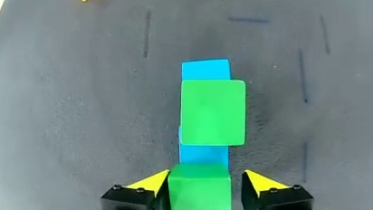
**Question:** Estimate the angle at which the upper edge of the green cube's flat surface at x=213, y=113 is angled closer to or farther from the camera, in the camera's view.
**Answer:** closer by 3°

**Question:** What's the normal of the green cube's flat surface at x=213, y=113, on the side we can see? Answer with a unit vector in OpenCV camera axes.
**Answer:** x=-0.12, y=0.01, z=-0.99

